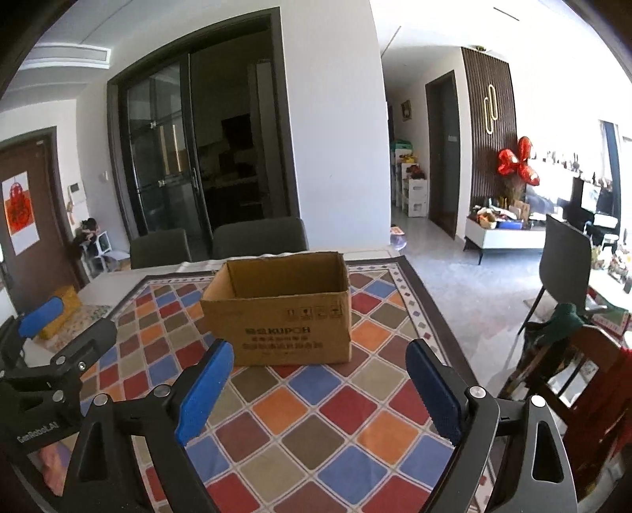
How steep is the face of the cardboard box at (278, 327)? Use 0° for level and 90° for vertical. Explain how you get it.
Normal (right, down, forward): (-0.02, 0.42, -0.91)
Up: (-0.10, -0.90, -0.42)
Result: 90°
